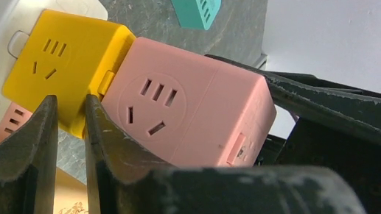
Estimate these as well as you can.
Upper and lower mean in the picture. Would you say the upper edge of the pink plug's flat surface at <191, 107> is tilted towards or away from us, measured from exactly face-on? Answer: Away
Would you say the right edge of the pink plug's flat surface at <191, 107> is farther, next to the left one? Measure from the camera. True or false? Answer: False
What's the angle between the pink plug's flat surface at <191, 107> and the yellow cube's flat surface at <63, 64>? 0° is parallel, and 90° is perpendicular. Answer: 5 deg
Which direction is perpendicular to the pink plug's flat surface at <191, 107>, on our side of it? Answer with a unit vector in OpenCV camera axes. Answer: [-0.17, -0.23, -0.96]
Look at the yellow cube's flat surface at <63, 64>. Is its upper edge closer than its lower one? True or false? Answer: False
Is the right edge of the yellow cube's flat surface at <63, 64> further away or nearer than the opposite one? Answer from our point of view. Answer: Nearer
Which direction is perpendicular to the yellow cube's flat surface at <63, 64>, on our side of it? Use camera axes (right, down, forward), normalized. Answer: [-0.25, -0.26, -0.93]
